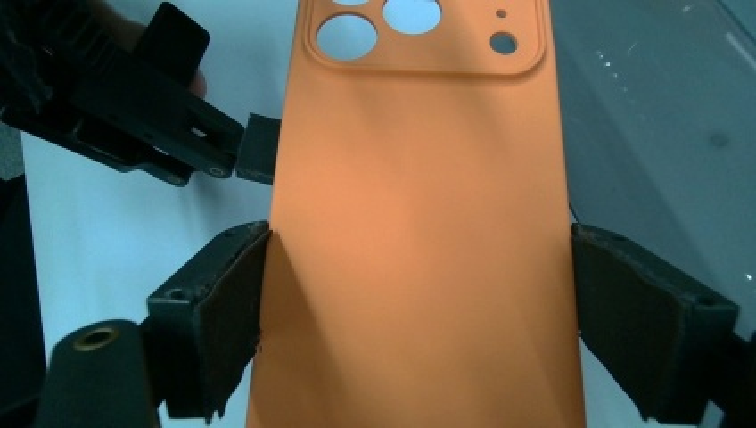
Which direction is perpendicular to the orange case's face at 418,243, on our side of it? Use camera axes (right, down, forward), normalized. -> [-0.03, -0.23, -0.97]
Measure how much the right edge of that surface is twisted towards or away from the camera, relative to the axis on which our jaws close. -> towards by 2 deg
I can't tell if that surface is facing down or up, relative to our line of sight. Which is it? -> up
